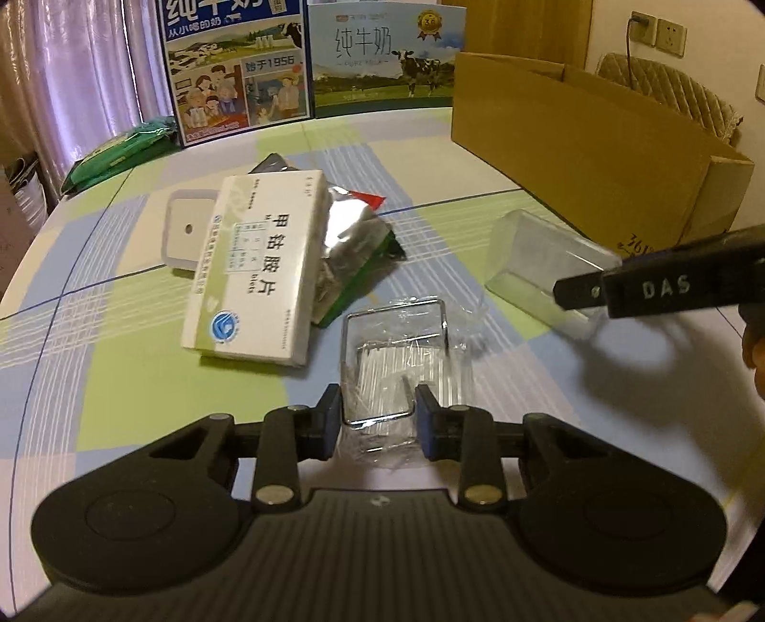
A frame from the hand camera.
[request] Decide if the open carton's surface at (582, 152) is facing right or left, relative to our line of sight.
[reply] Left.
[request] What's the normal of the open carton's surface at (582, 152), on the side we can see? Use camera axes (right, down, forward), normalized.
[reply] (-0.92, 0.31, -0.24)
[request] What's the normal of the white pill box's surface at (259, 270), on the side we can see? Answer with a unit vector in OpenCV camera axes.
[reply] (-0.06, -0.29, -0.96)
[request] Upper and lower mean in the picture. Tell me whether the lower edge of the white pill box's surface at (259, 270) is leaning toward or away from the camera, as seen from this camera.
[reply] Toward.
